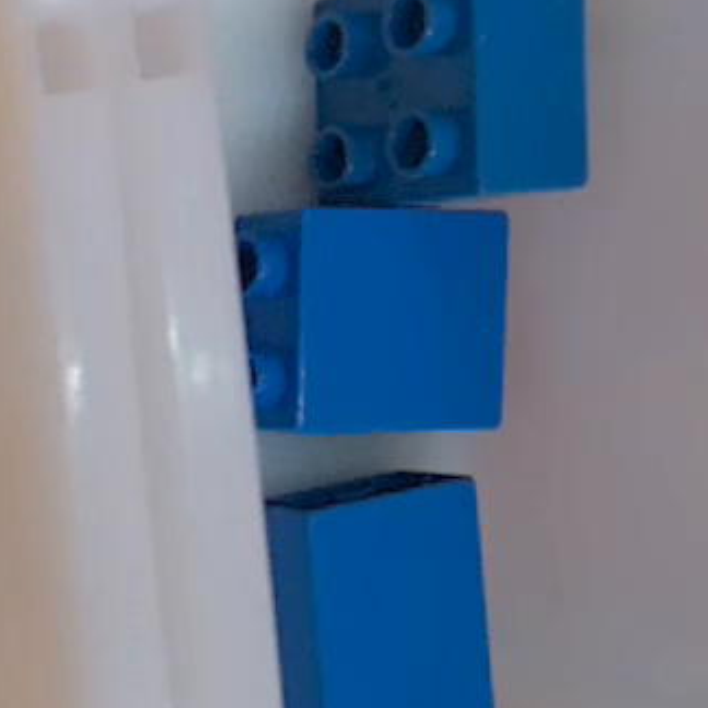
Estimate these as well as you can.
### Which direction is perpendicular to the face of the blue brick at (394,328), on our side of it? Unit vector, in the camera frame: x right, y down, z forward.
x=0.66, y=0.02, z=-0.75

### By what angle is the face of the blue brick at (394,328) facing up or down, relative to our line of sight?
down by 1 deg

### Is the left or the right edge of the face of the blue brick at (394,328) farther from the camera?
the right edge

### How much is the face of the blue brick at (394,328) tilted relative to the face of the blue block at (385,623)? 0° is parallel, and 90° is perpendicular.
2 deg

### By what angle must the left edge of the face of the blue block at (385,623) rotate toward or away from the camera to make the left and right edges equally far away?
turn it away from the camera by 41 deg

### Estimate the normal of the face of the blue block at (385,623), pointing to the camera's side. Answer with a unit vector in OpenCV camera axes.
x=0.64, y=-0.01, z=-0.77

